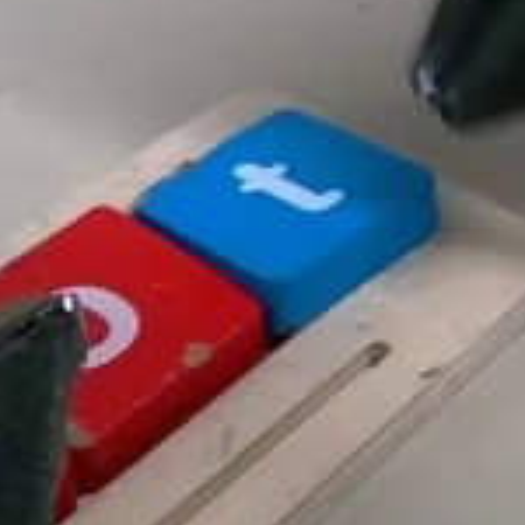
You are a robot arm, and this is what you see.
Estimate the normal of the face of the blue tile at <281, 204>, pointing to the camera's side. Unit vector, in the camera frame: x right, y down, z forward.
(-0.07, -0.75, -0.66)
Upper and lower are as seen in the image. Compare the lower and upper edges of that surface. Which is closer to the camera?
the lower edge
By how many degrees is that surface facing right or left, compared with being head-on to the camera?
5 deg left
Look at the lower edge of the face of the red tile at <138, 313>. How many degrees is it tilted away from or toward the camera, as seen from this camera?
45 deg toward the camera
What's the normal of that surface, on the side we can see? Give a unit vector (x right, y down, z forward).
(-0.03, -0.73, -0.68)
